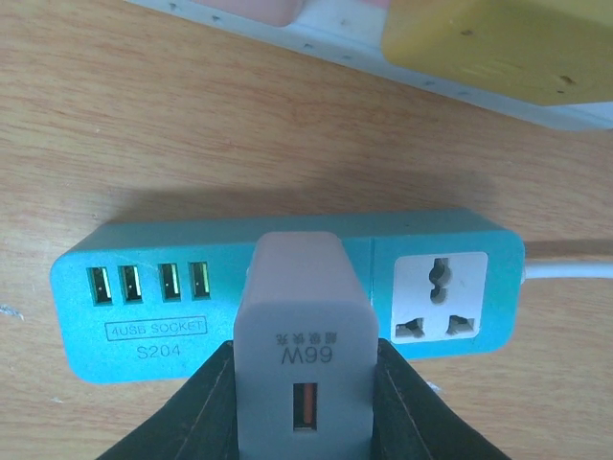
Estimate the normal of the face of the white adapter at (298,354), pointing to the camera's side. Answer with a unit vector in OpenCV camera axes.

[0.05, 0.24, -0.97]

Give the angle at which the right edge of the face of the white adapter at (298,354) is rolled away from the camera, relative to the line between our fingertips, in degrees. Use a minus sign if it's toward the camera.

3

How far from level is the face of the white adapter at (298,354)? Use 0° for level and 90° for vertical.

4 degrees.

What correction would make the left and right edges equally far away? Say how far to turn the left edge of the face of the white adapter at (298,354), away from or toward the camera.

Turn it away from the camera by 2 degrees.

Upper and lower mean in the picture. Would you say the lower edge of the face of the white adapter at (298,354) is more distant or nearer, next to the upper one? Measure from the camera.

More distant.

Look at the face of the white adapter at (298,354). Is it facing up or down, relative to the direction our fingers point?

Up.

